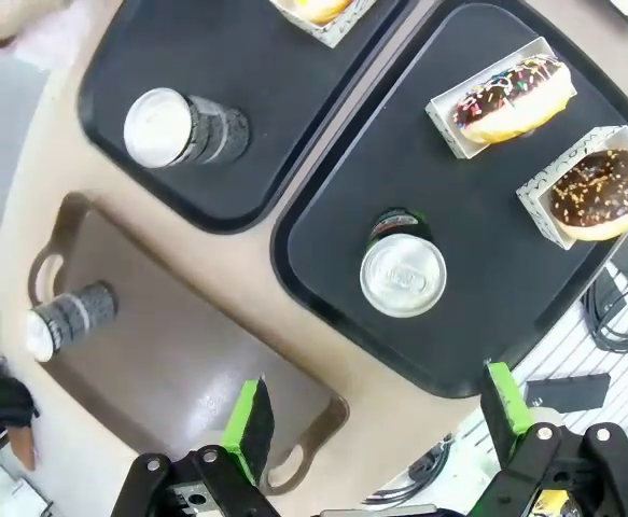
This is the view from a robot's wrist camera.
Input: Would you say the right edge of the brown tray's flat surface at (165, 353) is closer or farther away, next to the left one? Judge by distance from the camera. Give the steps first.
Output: Normal (right, down, forward): [-0.19, 0.27, -0.95]
Result: closer
